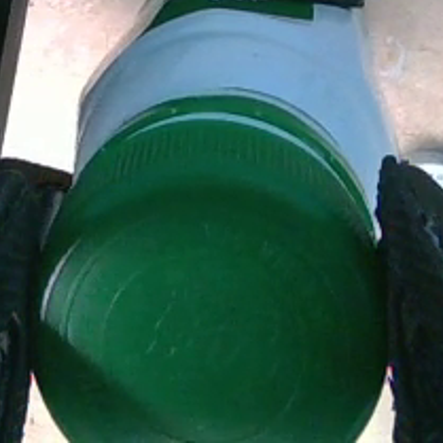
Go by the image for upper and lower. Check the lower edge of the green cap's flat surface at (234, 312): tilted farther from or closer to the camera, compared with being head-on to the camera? farther
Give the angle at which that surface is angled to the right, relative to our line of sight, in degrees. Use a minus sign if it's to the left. 4
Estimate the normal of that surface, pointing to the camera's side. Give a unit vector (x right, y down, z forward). [0.05, 0.37, -0.93]
